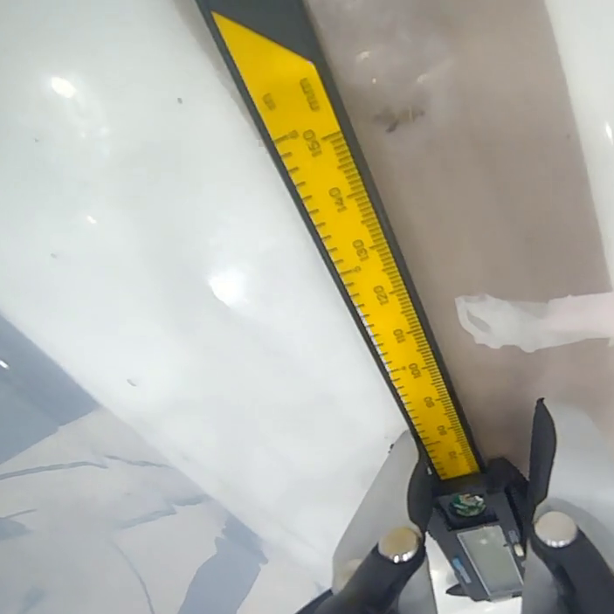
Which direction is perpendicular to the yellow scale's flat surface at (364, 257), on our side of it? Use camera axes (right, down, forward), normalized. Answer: (-0.25, 0.40, -0.88)
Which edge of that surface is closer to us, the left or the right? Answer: right
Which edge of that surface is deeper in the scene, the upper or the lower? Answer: lower
